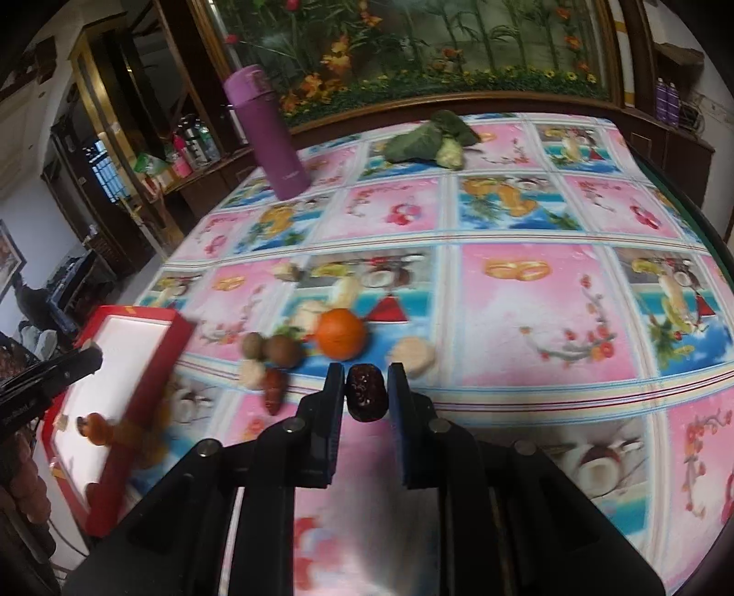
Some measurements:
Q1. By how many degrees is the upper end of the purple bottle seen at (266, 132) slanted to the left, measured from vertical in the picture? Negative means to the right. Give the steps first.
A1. Ends: upper (238, 70); lower (295, 196)
Result: 24

